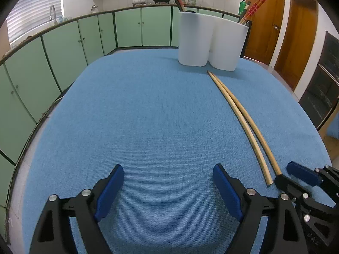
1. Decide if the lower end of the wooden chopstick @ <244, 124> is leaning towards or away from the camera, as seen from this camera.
Towards
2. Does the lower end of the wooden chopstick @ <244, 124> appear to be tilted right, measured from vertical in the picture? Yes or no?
Yes
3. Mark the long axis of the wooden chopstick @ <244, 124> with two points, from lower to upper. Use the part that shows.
<270, 184> and <207, 70>
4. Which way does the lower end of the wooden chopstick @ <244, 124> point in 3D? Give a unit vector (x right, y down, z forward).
[0.14, 0.77, -0.62]
